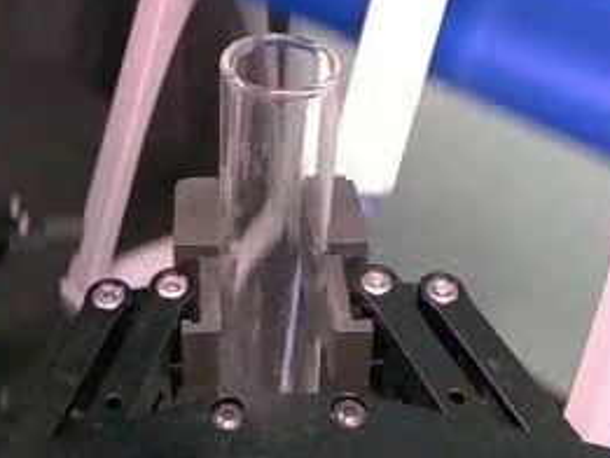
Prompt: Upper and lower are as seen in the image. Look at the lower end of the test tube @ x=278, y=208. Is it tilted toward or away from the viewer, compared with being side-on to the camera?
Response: away

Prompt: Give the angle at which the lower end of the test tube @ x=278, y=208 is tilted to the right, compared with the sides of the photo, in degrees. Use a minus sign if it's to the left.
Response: -2

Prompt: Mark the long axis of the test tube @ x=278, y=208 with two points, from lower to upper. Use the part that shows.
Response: x=271, y=399 and x=284, y=35

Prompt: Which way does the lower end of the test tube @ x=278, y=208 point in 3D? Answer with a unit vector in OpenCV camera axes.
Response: (-0.05, 0.90, 0.44)

